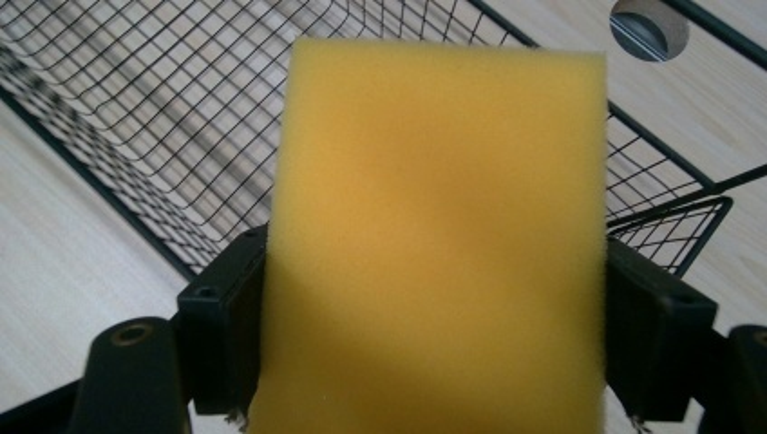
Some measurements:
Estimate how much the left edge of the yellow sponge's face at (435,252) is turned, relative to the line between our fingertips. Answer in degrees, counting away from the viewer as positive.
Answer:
2
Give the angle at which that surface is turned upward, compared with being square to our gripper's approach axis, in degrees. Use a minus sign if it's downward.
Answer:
21
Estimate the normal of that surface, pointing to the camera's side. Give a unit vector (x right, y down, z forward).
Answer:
[-0.03, -0.05, -1.00]
